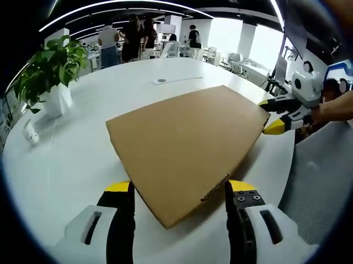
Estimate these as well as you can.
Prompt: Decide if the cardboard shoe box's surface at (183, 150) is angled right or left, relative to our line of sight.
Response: Right

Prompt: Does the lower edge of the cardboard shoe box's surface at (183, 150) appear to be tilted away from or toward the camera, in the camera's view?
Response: Toward

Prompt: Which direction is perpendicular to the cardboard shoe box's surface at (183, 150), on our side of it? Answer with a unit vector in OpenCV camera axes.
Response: (0.08, -0.70, -0.71)

